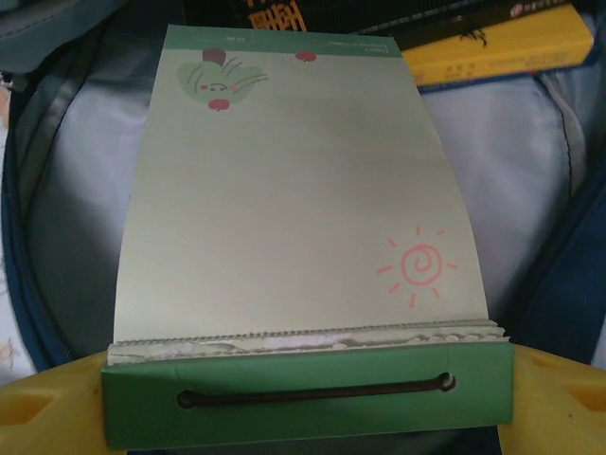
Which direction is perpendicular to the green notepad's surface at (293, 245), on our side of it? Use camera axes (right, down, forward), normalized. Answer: x=0.06, y=-0.49, z=-0.87
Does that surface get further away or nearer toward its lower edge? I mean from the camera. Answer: Nearer.
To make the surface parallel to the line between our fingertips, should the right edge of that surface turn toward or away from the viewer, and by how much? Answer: Turn it 4 degrees toward the viewer.
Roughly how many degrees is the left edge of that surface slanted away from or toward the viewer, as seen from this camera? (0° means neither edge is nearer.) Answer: 2 degrees toward the viewer.
